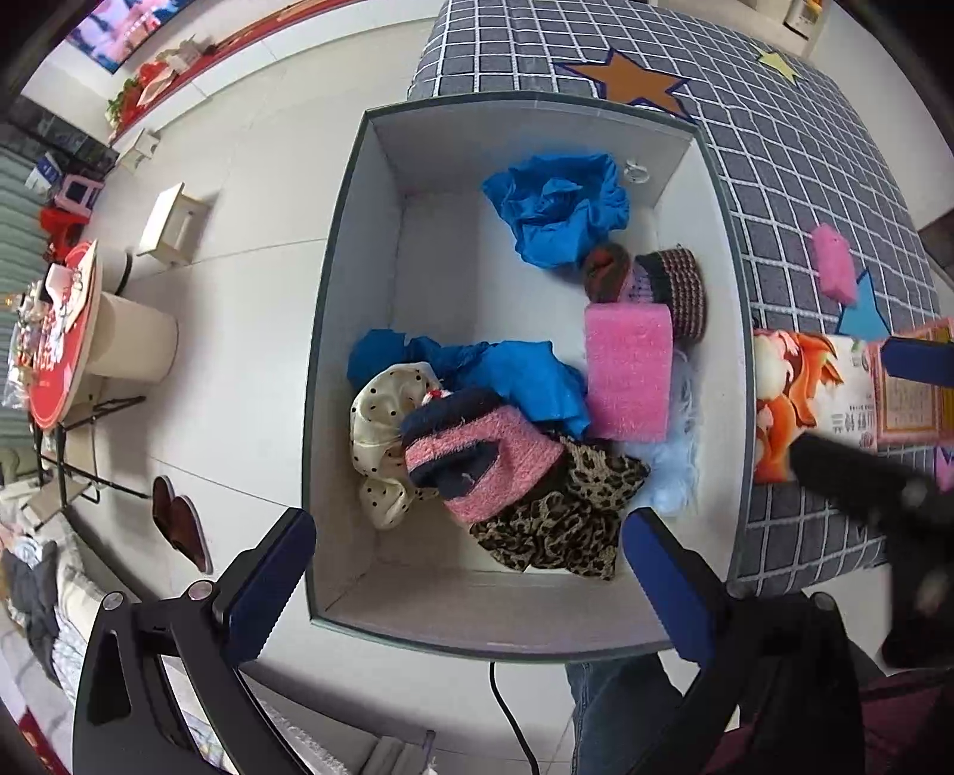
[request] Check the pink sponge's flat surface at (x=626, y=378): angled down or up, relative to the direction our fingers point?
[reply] Down
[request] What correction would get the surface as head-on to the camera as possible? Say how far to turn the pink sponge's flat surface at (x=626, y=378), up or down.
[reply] Turn it 21° up
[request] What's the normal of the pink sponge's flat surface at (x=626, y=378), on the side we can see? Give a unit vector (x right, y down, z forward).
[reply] [-0.29, 0.38, -0.88]
